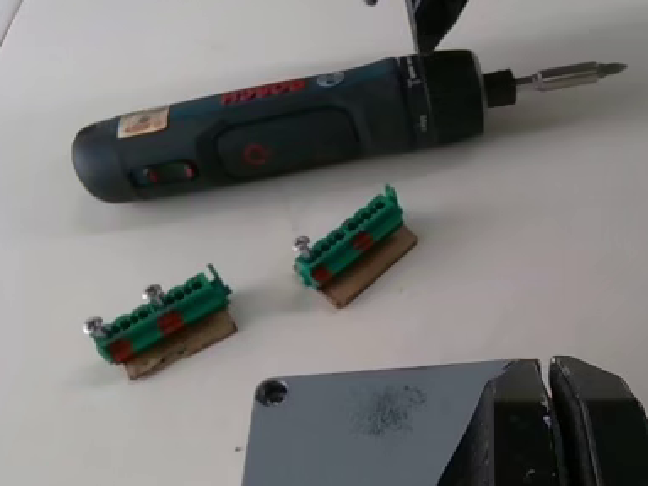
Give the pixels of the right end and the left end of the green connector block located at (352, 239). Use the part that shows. (401, 199) and (302, 280)
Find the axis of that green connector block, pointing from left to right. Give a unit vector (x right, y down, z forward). (0.75, -0.61, 0.27)
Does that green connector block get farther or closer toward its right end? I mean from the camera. Farther
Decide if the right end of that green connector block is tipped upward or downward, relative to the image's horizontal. Upward
